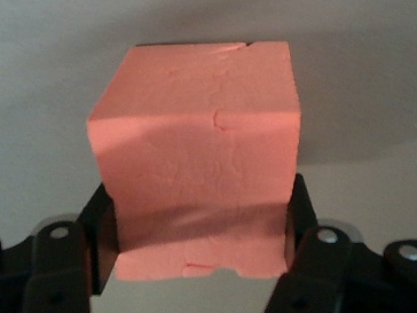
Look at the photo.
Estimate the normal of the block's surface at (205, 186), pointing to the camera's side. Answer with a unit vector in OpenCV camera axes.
x=-0.06, y=0.59, z=-0.80
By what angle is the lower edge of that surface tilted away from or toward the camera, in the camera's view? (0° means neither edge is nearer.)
40° away
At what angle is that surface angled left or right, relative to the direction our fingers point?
1° left
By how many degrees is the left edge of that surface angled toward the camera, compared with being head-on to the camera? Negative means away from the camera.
-5
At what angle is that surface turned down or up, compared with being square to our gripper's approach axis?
17° down
